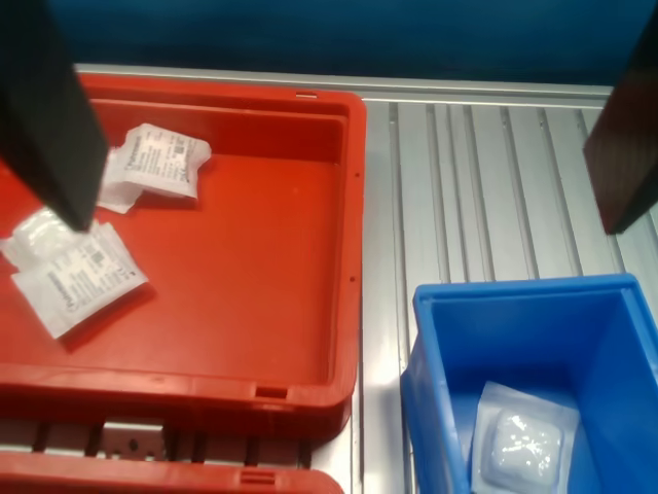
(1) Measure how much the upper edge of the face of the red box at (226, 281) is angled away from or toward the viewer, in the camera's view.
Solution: 29 degrees away from the viewer
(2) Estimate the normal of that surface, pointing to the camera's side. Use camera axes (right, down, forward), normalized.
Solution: x=0.05, y=-0.54, z=-0.84
